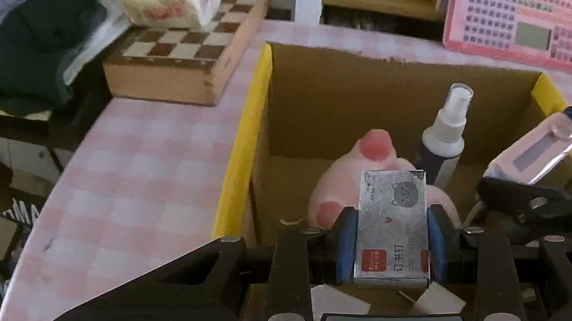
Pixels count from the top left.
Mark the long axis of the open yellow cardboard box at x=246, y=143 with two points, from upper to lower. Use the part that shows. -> x=273, y=45 and x=227, y=242
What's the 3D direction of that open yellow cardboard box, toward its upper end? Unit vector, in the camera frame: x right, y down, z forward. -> (0.08, -0.72, 0.69)
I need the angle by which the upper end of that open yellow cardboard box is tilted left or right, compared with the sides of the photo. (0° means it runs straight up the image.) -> 13 deg right.
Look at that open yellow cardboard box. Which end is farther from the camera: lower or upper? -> Upper.
